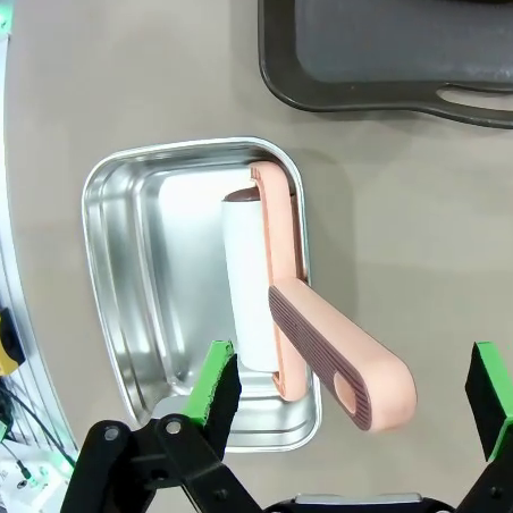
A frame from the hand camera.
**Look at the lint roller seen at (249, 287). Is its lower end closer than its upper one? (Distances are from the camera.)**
no

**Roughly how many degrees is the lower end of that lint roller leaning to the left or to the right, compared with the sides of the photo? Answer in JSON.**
{"direction": "right", "degrees": 7}

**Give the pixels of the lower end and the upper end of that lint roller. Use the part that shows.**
(262, 373) and (240, 200)

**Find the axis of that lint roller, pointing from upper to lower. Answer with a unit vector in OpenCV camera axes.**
(0.10, 0.96, 0.25)

